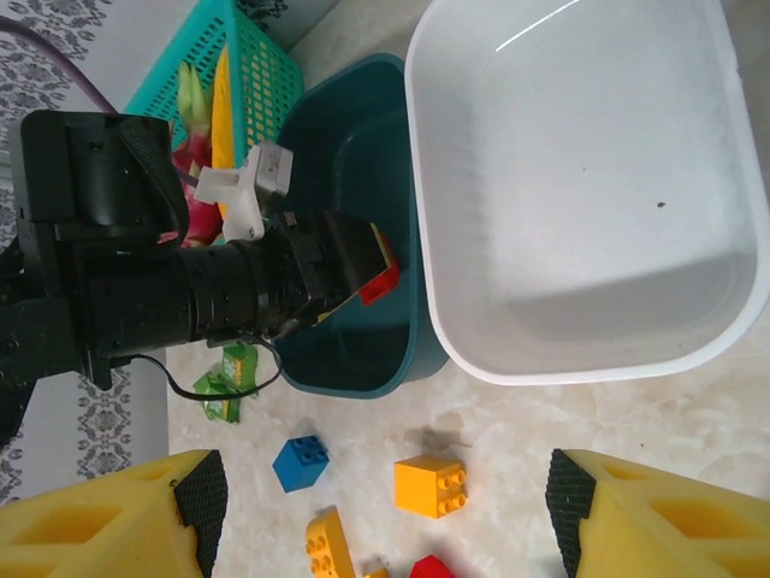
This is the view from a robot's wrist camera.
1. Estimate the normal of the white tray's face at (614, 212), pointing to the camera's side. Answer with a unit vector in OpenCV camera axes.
x=-0.69, y=-0.07, z=-0.72
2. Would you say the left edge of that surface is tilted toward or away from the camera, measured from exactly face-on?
Away
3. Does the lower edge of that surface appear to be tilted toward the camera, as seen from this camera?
Yes
